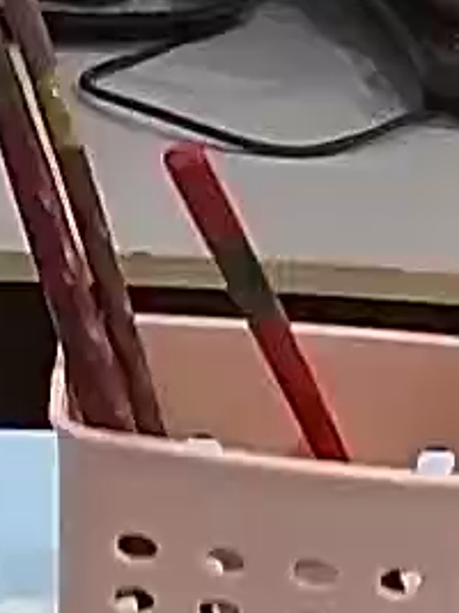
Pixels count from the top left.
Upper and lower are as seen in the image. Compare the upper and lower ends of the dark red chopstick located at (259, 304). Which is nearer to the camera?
upper
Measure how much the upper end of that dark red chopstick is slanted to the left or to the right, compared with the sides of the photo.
left by 27 degrees
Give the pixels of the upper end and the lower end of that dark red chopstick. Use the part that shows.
(177, 144) and (337, 465)
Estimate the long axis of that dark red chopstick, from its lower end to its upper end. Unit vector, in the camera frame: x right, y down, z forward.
(-0.36, -0.71, -0.60)
